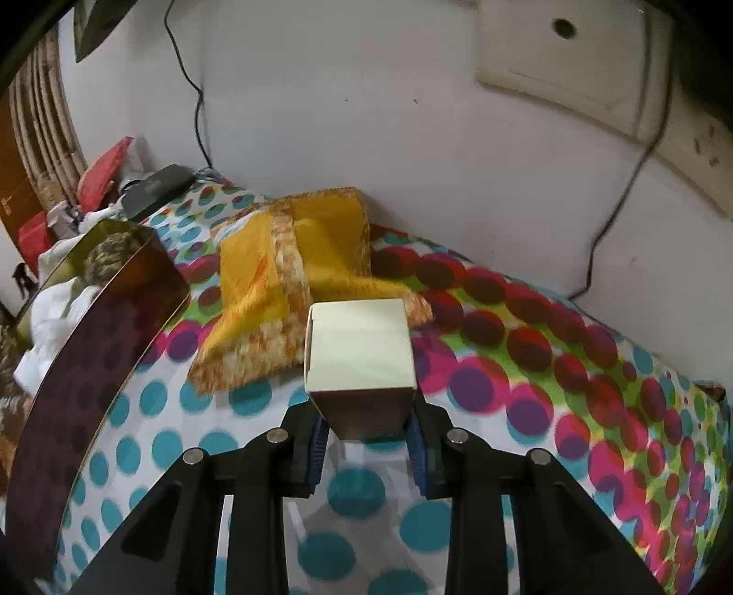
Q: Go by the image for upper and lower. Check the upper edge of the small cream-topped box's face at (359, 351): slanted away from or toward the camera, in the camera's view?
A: Away from the camera.
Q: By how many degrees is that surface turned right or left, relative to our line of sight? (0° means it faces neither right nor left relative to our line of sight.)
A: 5° left.
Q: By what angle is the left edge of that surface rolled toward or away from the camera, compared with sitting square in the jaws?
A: 3° away from the camera.
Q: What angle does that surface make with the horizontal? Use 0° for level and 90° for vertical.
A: 3°.
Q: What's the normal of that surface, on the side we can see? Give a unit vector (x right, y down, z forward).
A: (-0.06, -0.61, -0.79)
